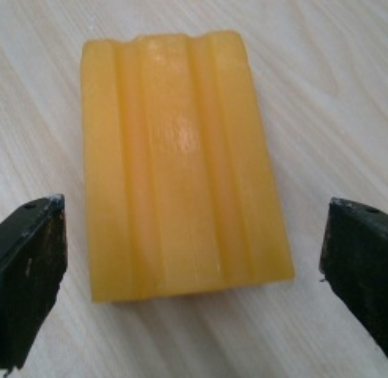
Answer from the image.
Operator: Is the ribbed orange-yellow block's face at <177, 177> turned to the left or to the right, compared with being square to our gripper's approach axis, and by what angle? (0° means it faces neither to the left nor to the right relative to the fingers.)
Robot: right by 2 degrees
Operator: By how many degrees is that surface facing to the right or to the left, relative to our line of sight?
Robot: right by 5 degrees
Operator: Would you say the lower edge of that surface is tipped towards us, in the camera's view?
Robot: yes
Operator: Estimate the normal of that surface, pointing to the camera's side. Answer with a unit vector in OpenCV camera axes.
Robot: x=0.13, y=-0.28, z=-0.95
